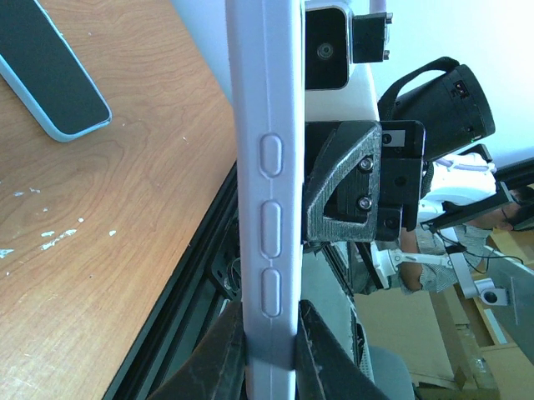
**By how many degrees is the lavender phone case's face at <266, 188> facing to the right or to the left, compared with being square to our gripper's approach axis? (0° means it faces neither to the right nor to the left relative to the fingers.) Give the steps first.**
Normal (right, down, forward): [-0.09, 0.34, -0.94]
Fingers: [0.00, -0.42, 0.91]
Result: 5° to the left

